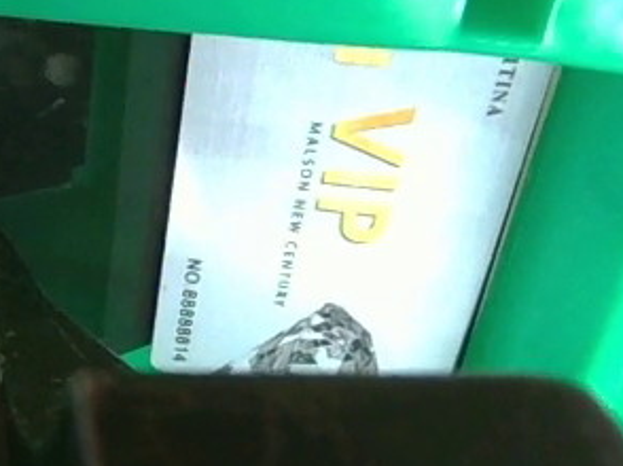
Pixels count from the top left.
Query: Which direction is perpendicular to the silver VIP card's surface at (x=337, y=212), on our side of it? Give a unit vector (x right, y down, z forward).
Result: [0.10, 0.54, -0.83]
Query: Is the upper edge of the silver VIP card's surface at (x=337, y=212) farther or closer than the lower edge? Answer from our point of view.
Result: Closer.
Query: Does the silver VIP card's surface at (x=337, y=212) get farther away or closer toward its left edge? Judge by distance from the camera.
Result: Closer.
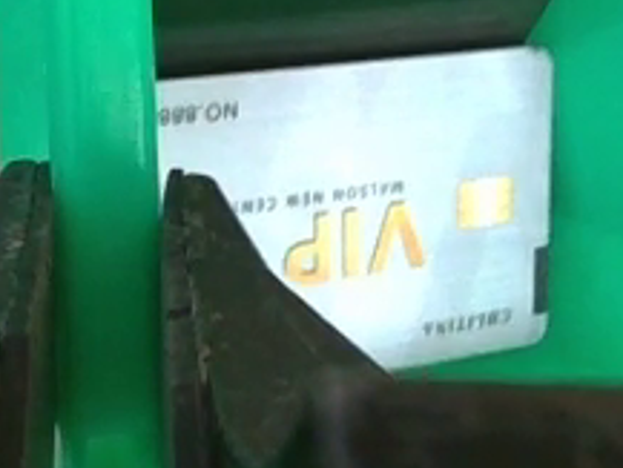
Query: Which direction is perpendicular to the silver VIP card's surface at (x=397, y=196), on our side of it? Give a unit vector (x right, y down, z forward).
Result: [0.47, 0.27, -0.84]
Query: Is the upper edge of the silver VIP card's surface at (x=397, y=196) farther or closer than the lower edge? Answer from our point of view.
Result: Closer.
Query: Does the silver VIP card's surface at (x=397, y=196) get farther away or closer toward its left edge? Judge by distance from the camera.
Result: Closer.
